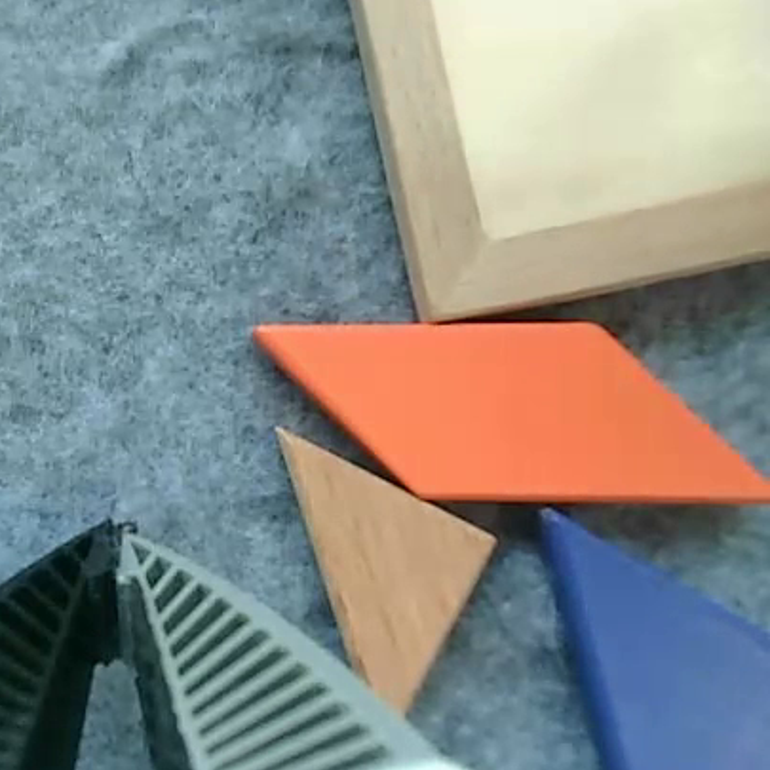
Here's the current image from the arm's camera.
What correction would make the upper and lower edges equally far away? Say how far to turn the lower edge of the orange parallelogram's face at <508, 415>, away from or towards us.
turn it 6 degrees away from us
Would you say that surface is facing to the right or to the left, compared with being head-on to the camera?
right
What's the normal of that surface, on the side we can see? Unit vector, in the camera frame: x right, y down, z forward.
(0.14, -0.13, -0.98)
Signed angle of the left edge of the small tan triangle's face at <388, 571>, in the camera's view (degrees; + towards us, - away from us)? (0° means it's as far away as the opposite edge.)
8
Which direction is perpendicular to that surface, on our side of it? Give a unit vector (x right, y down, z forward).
(0.13, -0.12, -0.98)
